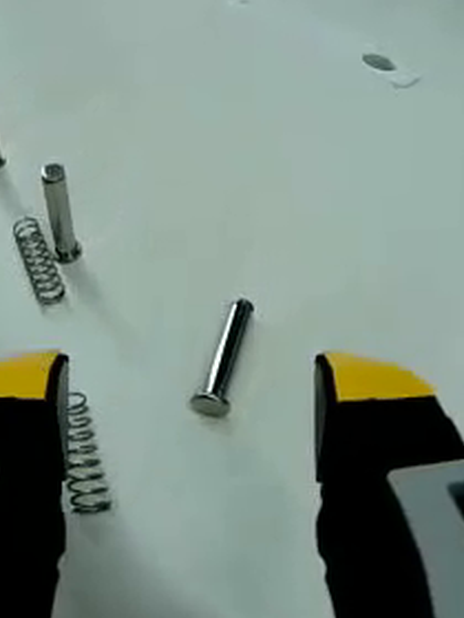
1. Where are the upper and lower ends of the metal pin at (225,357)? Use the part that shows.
(242,298) and (206,415)
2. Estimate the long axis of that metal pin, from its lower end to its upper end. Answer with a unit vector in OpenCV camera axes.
[0.22, -0.72, 0.66]
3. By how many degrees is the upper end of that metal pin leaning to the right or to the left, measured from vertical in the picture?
17° right.
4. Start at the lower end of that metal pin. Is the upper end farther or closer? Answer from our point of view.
Farther.
